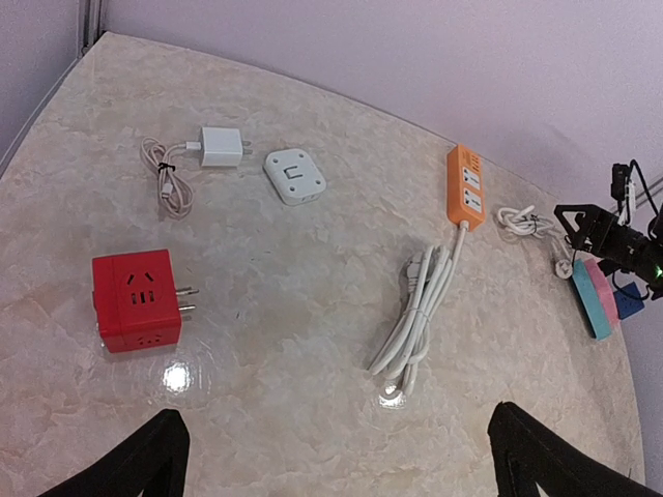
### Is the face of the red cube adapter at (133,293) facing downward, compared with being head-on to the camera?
No

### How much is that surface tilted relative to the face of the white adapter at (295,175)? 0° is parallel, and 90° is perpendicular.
1 degree

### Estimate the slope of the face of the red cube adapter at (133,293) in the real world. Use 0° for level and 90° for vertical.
1 degree

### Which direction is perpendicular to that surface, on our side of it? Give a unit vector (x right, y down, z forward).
x=0.42, y=-0.46, z=-0.78

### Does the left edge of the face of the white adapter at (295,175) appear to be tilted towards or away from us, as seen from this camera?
Towards us

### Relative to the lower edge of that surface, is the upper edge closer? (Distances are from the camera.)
No

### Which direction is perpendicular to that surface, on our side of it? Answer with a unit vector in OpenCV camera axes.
x=0.41, y=-0.45, z=-0.79

